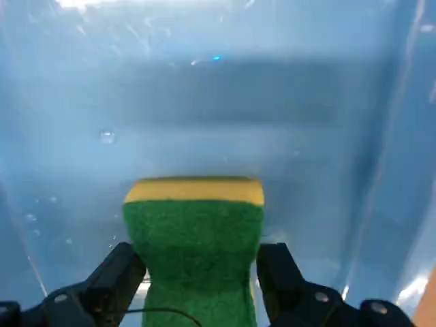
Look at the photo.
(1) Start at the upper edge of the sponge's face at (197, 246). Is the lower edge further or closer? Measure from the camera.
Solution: further
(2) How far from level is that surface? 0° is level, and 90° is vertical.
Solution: 5 deg
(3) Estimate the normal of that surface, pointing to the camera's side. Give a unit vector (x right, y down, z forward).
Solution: [-0.04, 0.33, -0.94]
